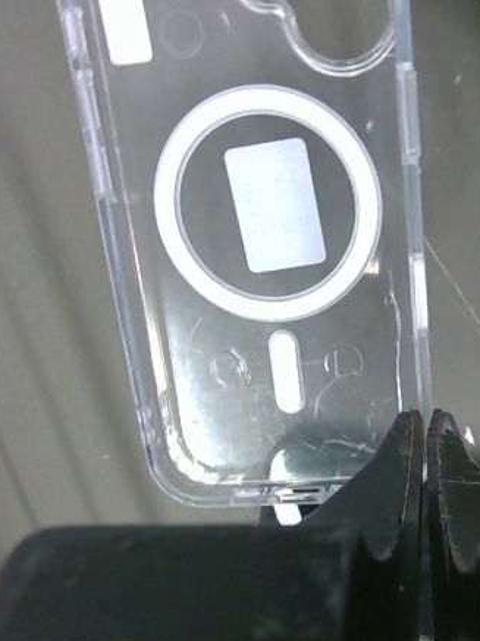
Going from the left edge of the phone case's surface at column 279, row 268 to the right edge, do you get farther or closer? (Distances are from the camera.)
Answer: closer
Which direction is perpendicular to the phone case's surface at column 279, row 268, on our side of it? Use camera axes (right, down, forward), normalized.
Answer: (-0.24, 0.21, -0.95)
